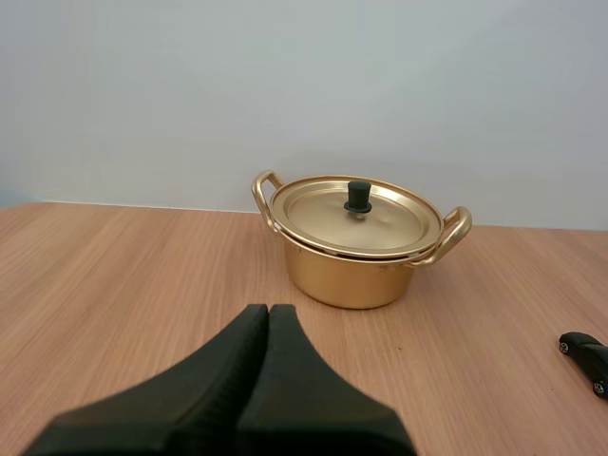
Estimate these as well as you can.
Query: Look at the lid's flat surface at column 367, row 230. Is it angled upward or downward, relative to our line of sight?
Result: up
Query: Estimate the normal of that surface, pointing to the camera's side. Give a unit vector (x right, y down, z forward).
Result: (0.04, -0.86, -0.52)
